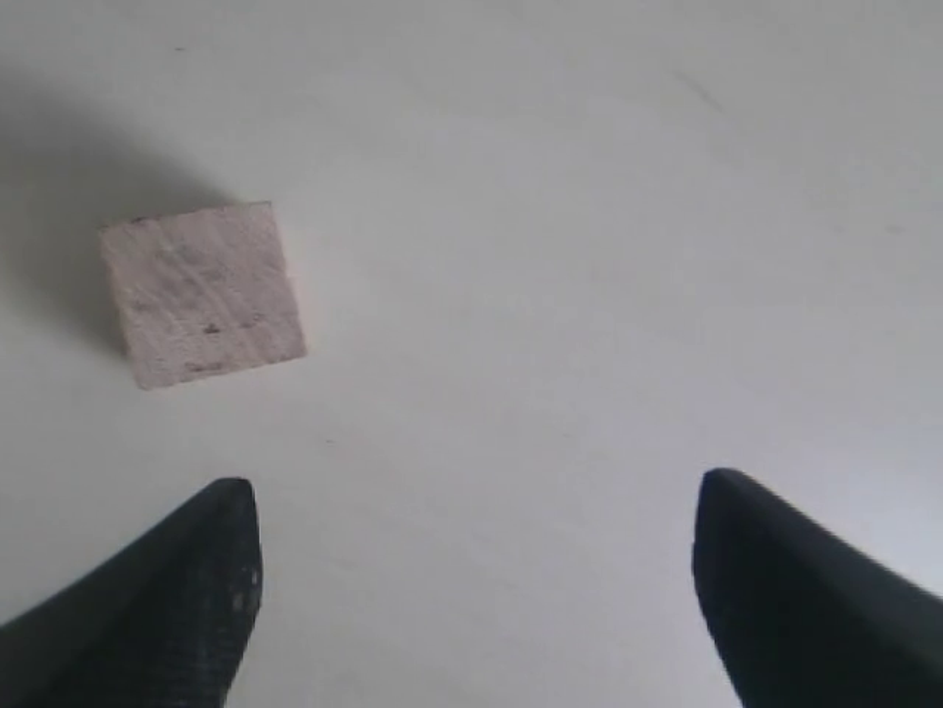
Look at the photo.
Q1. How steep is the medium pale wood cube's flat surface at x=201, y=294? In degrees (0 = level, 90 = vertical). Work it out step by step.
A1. Normal (right, down, forward): (0.23, 0.04, -0.97)
Up: (0.29, 0.03, -0.96)
Result: 3°

